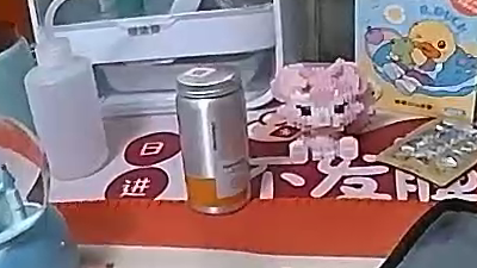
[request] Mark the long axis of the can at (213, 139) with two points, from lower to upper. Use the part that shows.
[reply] (220, 213) and (207, 64)
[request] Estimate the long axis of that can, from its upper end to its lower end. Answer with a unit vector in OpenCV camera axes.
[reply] [0.07, 0.94, 0.34]
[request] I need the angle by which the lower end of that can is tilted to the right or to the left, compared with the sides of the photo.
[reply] to the right by 5°
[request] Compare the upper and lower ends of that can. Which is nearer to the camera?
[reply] the upper end
